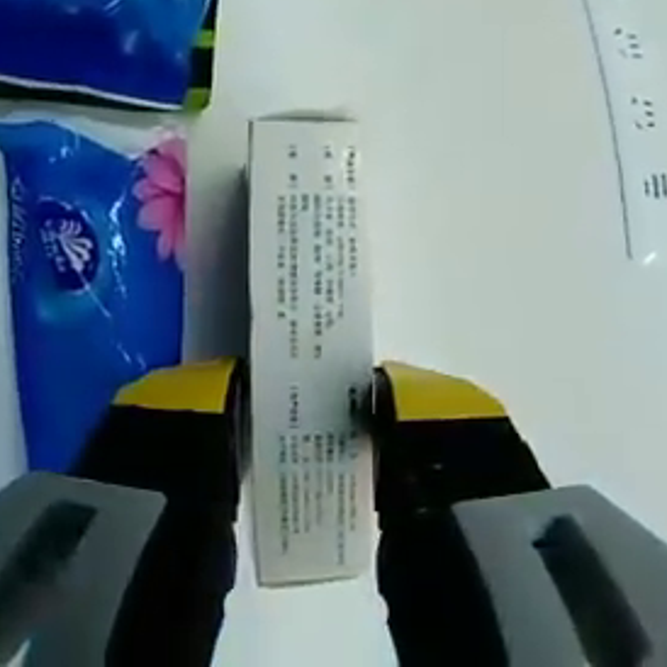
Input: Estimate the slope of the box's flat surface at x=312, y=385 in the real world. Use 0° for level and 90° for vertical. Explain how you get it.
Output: Normal (right, down, forward): [0.14, 0.07, -0.99]
Up: [0.36, 0.14, -0.92]
Result: 14°
